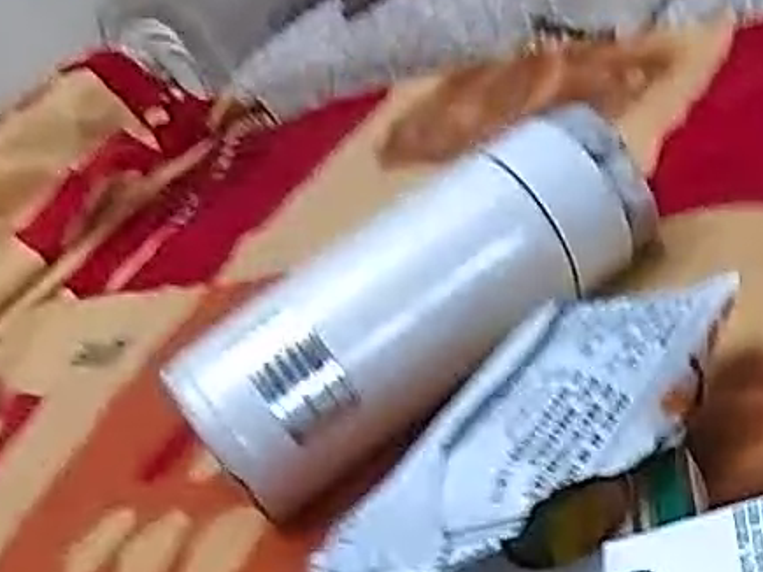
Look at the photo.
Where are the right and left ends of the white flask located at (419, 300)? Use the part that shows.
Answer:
(630, 148) and (217, 465)
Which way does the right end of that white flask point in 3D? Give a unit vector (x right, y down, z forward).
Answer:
[0.79, -0.60, 0.17]
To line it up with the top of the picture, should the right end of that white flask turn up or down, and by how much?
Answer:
Turn it 37 degrees down.
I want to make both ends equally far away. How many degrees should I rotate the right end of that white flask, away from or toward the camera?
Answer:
Turn it 11 degrees toward the camera.
